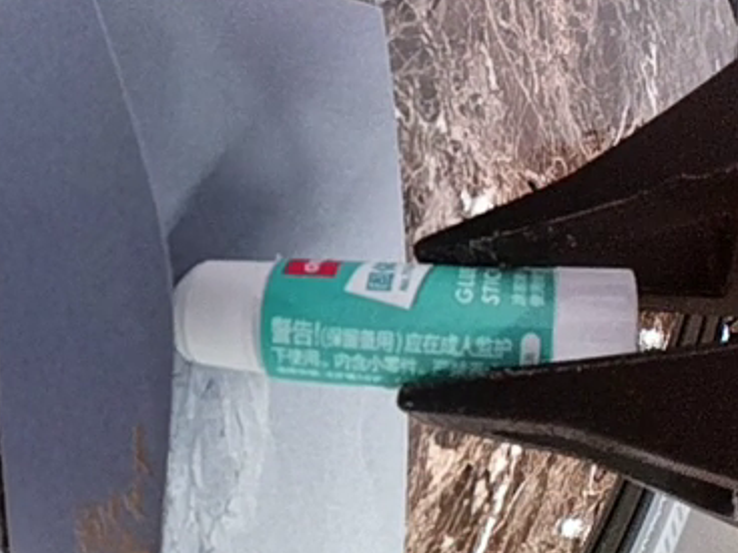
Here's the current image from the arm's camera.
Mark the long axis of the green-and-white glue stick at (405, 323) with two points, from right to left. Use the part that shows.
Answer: (636, 317) and (174, 321)
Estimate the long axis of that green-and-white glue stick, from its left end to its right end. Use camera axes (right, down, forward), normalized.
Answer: [0.98, -0.02, -0.22]
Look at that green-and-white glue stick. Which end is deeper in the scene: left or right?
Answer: Left
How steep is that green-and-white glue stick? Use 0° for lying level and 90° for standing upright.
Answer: 59°
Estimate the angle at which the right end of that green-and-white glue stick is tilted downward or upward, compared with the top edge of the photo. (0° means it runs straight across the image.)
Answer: 0°
